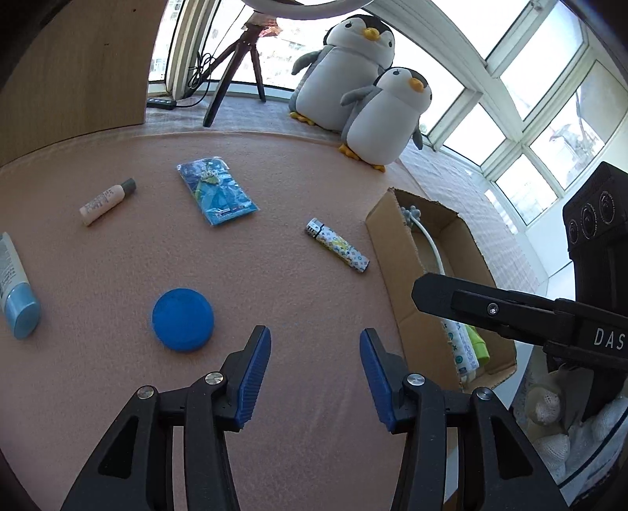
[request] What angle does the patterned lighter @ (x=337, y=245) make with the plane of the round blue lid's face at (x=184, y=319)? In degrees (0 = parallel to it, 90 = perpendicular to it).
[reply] 1 deg
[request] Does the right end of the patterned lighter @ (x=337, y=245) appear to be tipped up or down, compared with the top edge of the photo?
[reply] down
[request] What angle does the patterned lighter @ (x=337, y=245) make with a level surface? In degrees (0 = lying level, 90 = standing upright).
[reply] 0 deg
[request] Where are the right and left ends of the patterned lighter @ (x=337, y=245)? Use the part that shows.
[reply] (x=367, y=267) and (x=308, y=223)
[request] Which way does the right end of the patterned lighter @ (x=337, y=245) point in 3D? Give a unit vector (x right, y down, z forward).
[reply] x=0.80, y=0.60, z=-0.03
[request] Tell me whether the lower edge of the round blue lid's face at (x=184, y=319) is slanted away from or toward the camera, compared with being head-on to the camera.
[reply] toward the camera
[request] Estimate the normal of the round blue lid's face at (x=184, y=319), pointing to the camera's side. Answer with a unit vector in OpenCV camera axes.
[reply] x=0.40, y=-0.54, z=-0.74
